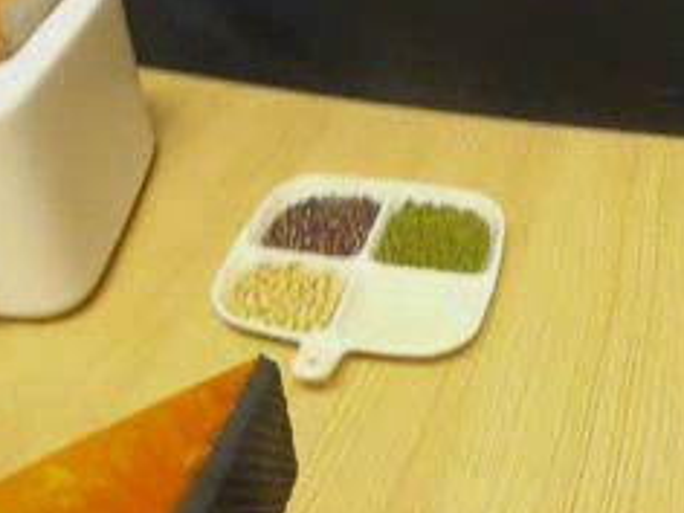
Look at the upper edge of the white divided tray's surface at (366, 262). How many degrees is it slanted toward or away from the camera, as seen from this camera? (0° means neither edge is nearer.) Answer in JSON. {"direction": "away", "degrees": 48}
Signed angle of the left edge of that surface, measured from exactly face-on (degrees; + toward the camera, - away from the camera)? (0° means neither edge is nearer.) -5
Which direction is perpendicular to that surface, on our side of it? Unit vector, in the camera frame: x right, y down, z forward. [-0.08, -0.74, -0.66]
